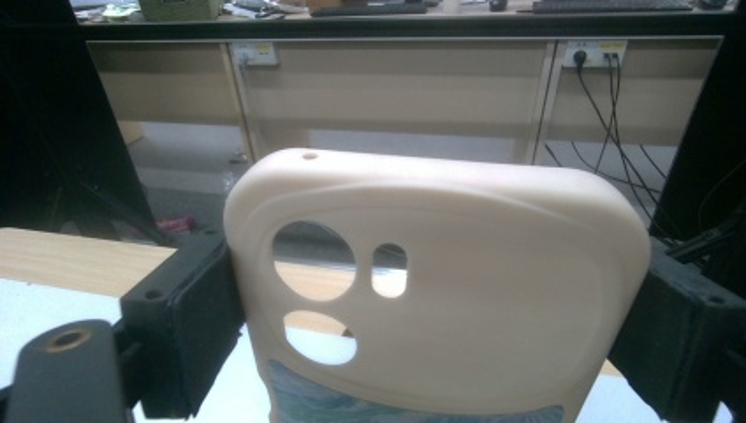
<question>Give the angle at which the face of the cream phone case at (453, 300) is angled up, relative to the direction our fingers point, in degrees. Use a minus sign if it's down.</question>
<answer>-3</answer>
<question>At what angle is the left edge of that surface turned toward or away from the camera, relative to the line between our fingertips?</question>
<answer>9 deg away from the camera</answer>
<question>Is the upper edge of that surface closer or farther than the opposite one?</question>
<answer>closer</answer>
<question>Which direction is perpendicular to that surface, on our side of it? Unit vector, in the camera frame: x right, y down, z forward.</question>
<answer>[-0.15, 0.35, -0.92]</answer>
